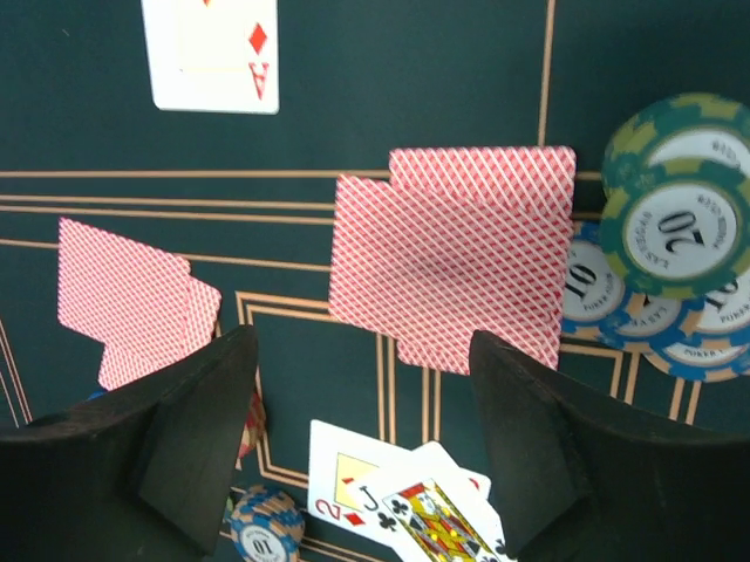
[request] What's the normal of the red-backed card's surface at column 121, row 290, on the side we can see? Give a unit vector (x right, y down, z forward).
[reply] [-0.36, 0.25, -0.90]
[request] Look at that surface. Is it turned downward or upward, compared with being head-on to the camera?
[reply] Down.
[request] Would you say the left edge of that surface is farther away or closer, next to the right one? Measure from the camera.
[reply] Farther away.
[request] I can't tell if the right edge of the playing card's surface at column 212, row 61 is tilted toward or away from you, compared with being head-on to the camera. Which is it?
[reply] Toward.
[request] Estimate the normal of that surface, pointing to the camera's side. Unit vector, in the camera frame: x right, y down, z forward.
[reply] [-0.36, 0.31, -0.88]
